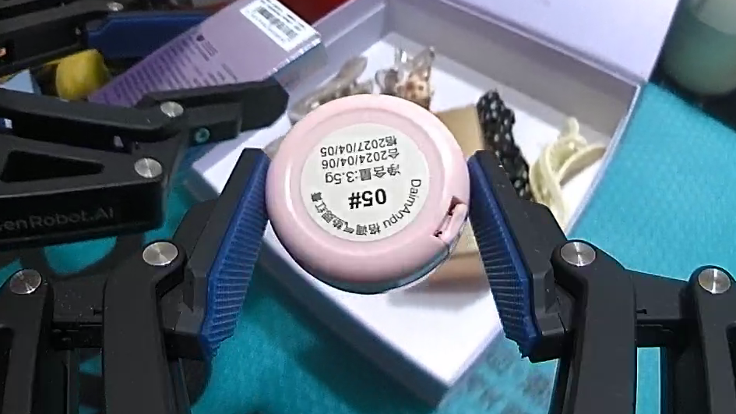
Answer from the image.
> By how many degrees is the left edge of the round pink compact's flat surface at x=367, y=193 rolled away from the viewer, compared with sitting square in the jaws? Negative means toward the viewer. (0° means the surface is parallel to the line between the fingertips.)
6
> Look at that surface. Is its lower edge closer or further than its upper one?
closer
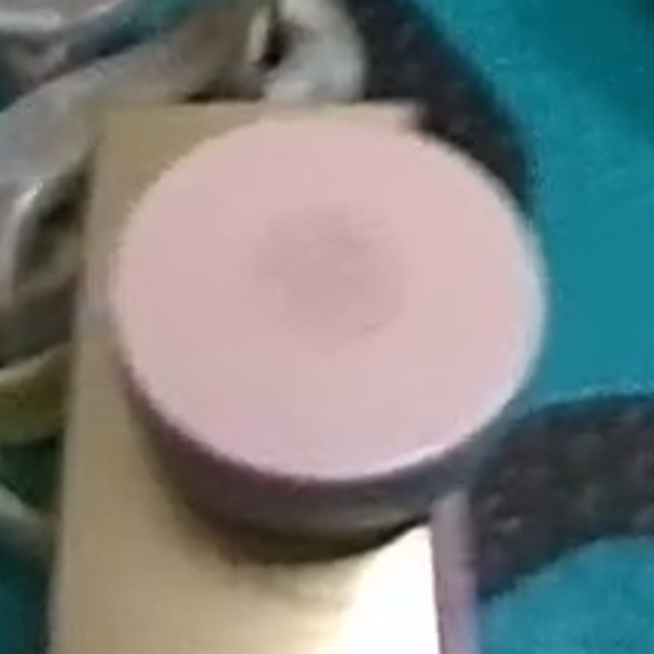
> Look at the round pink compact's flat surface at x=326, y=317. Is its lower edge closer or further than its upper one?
closer
